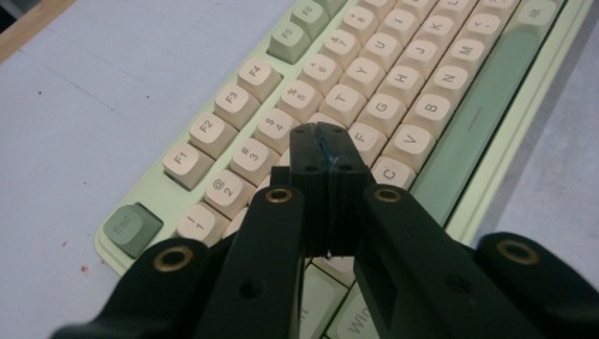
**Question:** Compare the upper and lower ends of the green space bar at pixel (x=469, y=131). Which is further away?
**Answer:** The upper end.

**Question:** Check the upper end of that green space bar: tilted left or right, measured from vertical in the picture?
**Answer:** Right.

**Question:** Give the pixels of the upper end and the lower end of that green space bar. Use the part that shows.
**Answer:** (x=525, y=31) and (x=423, y=215)

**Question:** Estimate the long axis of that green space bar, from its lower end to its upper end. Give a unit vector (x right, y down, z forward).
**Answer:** x=0.56, y=-0.79, z=0.25

